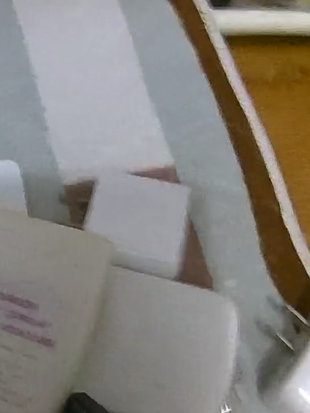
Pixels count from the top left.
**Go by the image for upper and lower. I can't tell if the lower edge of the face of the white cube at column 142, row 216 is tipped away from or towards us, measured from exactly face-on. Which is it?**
Towards us

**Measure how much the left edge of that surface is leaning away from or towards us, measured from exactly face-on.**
Towards us by 1 degree

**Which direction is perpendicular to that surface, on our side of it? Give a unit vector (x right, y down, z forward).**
x=0.04, y=-0.49, z=-0.87

